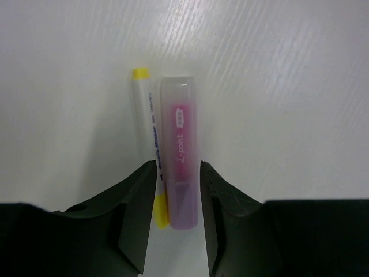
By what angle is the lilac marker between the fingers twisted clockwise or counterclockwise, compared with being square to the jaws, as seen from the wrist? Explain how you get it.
Ends: upper (174,77); lower (185,229)
Axis, lower to upper (right, down, forward): x=-0.06, y=-0.96, z=-0.27
Fingers: x=0.00, y=-0.76, z=0.65
Result: 4° counterclockwise
